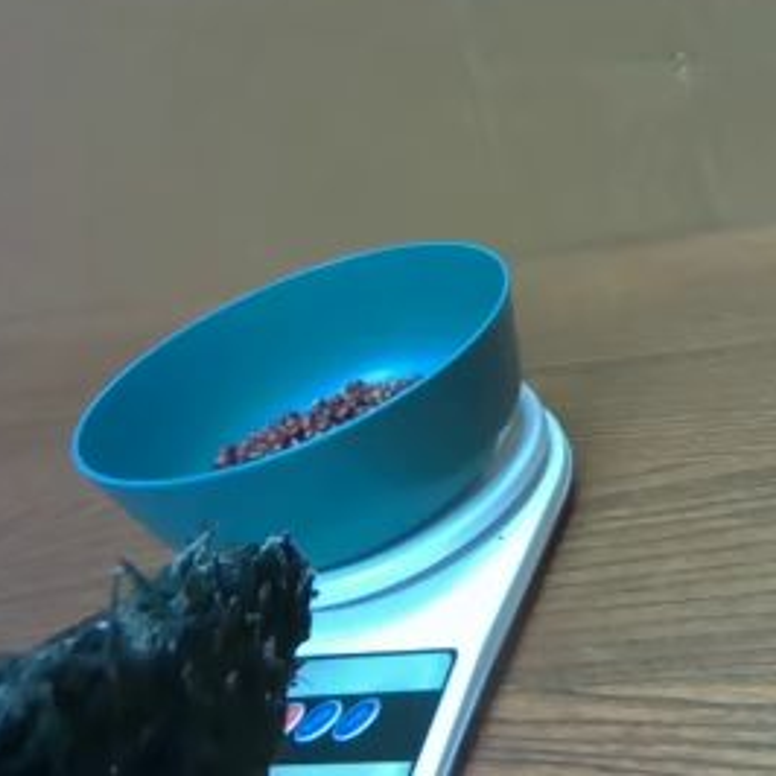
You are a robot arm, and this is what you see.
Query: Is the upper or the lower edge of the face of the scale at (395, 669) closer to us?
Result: the lower edge
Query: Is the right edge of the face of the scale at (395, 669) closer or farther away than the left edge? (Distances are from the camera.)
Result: closer
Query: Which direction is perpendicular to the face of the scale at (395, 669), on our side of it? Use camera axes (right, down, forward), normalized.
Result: x=-0.40, y=-0.75, z=-0.53
